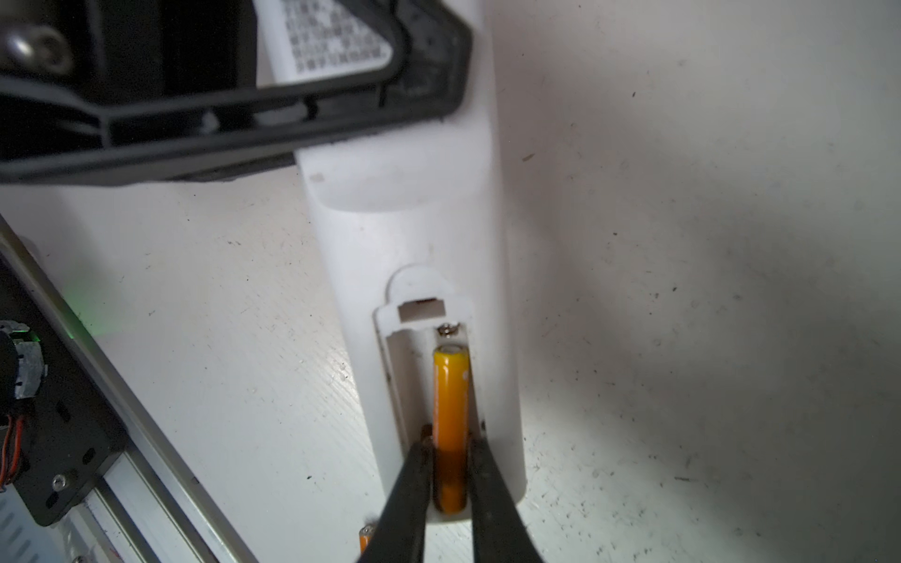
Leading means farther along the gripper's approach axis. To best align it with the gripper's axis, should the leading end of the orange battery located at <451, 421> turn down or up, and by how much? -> turn it 68° down
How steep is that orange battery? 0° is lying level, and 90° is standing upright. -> 11°
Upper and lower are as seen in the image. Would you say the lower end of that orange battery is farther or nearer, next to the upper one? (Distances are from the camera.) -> farther
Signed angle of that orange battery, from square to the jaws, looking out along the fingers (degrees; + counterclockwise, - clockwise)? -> -1
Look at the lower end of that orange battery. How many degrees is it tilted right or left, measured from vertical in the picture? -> 1° left
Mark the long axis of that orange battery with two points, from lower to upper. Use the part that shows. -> <449, 513> and <453, 345>
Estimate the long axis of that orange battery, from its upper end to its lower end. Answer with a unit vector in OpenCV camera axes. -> x=-0.02, y=1.00, z=0.09
